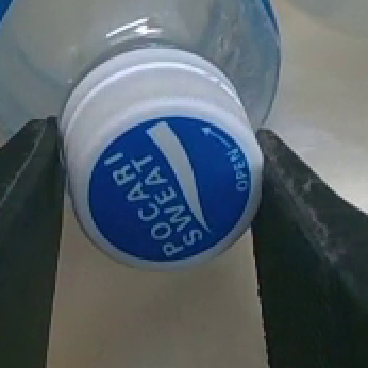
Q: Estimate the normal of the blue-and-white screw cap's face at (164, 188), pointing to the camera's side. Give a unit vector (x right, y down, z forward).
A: [0.14, 0.40, -0.91]
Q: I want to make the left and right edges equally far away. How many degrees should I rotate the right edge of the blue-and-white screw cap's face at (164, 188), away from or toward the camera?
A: turn it toward the camera by 7 degrees
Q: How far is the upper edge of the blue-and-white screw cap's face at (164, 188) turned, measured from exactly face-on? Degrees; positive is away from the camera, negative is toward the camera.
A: -24
